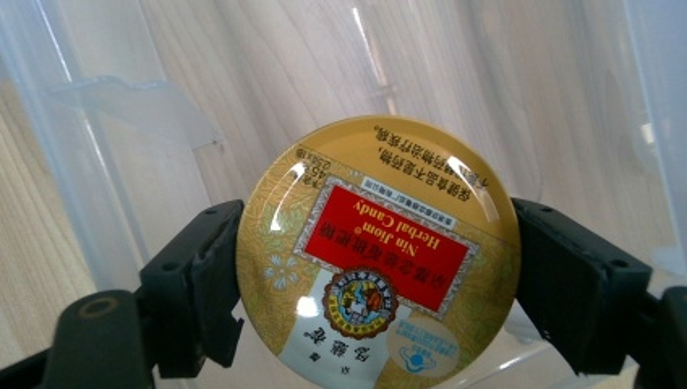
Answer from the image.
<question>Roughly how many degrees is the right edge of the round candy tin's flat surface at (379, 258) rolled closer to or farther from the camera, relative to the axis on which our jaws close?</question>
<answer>0°</answer>
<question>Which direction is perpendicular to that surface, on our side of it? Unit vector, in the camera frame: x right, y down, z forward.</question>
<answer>(0.01, 0.05, -1.00)</answer>
